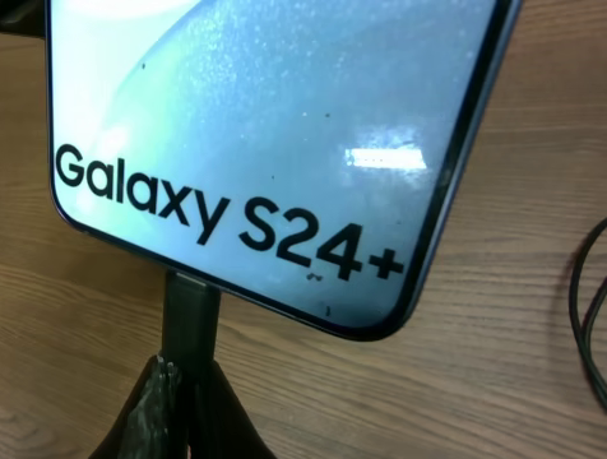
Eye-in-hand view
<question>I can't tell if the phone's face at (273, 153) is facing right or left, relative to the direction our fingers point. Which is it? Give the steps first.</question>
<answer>Normal (right, down, forward): x=-0.26, y=0.24, z=-0.93
Fingers: x=-0.22, y=-0.42, z=0.88
Result: Left.</answer>
